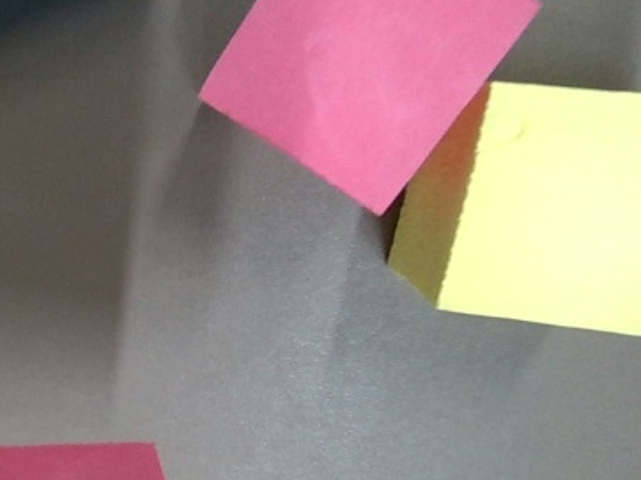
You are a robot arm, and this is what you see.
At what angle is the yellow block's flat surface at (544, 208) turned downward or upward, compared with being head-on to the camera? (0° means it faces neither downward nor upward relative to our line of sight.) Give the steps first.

Normal (right, down, forward): [0.14, 0.16, -0.98]
Result: 8 degrees downward

